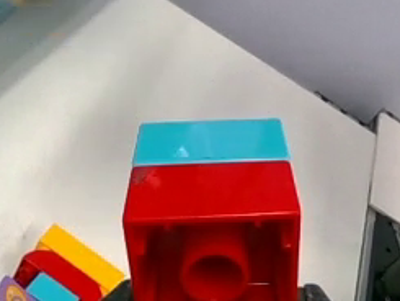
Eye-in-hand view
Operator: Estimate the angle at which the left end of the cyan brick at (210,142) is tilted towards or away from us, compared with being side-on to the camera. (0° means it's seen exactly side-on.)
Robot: Away by 3 degrees.
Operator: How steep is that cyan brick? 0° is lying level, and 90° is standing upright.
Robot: 31 degrees.
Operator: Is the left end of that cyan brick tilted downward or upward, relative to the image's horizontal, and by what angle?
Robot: Down by 2 degrees.
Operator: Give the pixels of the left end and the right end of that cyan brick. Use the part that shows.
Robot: (132,145) and (289,139)
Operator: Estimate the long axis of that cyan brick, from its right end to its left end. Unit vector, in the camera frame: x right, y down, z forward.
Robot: [-1.00, 0.04, 0.06]
